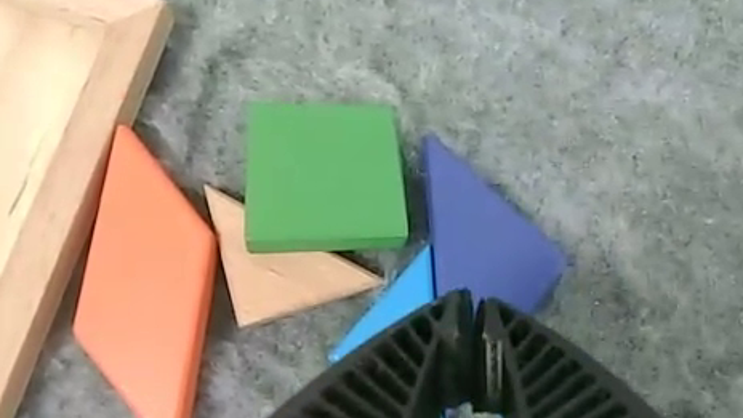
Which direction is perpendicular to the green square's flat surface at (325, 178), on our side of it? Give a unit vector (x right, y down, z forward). [0.03, -0.35, -0.94]
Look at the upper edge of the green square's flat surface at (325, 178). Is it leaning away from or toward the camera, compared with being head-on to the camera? Away
